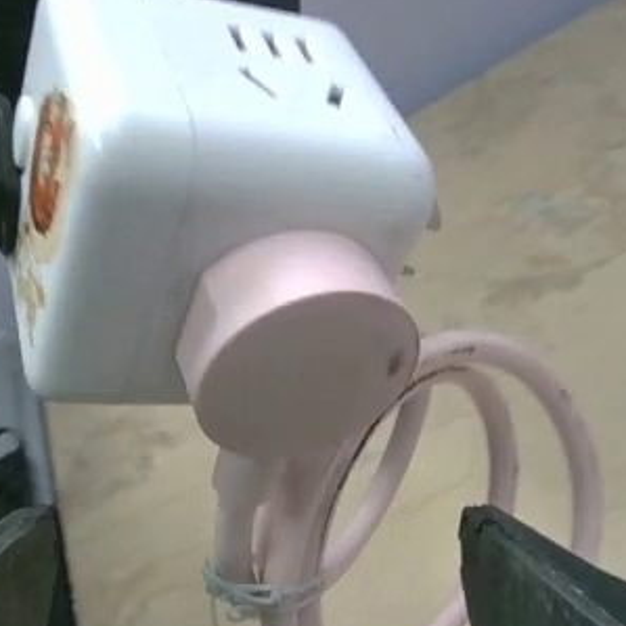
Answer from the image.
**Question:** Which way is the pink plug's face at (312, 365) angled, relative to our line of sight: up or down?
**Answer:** down

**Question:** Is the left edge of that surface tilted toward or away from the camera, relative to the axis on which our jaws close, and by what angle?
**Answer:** toward the camera by 15°

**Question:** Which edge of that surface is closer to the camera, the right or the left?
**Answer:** the left edge

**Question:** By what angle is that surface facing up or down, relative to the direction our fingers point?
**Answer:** up by 10°

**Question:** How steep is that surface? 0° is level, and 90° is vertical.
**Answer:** 83°

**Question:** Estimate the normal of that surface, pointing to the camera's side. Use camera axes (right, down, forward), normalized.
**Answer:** x=0.29, y=0.56, z=-0.77

